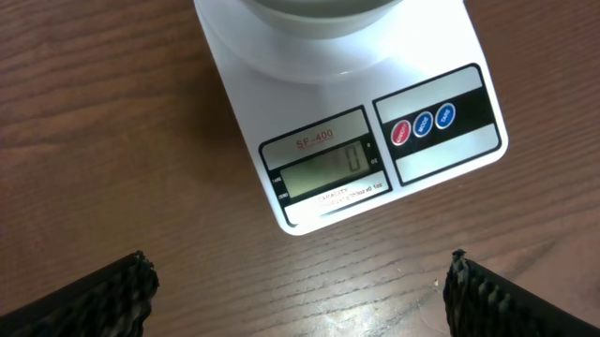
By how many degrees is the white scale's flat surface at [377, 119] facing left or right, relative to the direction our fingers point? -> Right by 1°.
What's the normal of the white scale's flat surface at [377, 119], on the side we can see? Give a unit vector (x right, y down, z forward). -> x=0.01, y=0.08, z=-1.00
